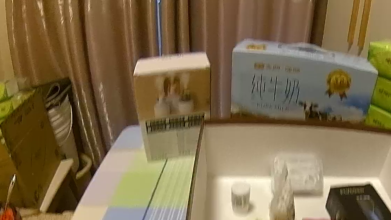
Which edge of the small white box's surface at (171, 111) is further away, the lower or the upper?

lower

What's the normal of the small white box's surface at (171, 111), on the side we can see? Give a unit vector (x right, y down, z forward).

[0.09, 0.40, -0.91]

